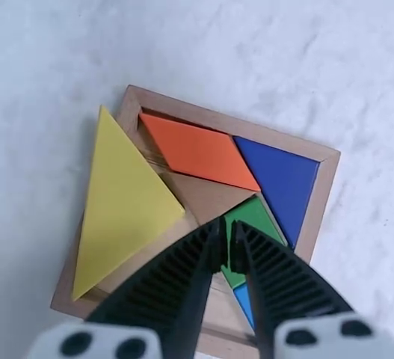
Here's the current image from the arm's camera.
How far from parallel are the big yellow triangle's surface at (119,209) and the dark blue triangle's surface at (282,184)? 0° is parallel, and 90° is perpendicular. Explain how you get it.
Normal (right, down, forward): [-0.01, -0.02, -1.00]
Other normal: [-0.07, -0.04, -1.00]
Result: 4 degrees.
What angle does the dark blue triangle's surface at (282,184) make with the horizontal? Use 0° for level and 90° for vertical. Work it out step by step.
Normal (right, down, forward): [-0.07, -0.04, -1.00]
Up: [-0.08, -0.05, -1.00]
Result: 1 degree.
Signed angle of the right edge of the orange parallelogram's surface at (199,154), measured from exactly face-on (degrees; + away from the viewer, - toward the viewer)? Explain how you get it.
Normal (right, down, forward): [-0.07, -0.03, -1.00]
Result: -4
